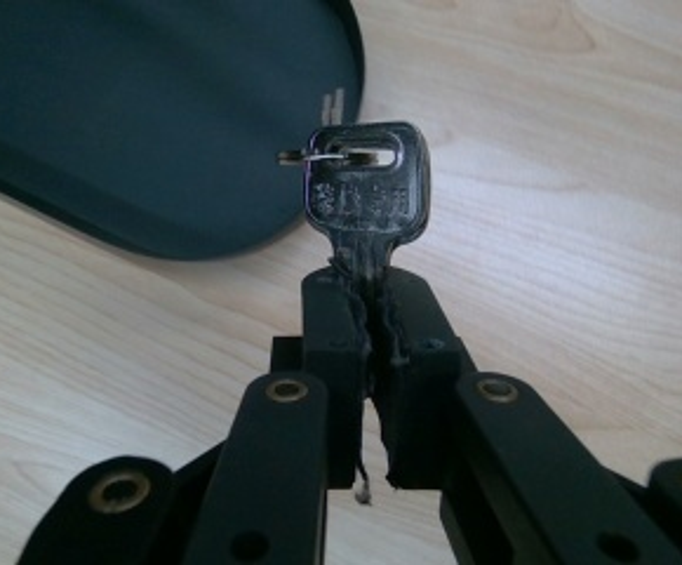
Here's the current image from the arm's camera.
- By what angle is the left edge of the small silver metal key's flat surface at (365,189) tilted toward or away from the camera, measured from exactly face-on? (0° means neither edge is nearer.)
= away by 3 deg
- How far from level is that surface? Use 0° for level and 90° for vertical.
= 9 deg
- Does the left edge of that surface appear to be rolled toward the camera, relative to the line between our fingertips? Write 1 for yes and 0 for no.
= 0
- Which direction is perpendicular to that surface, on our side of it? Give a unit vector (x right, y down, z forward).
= [-0.10, 0.15, -0.98]
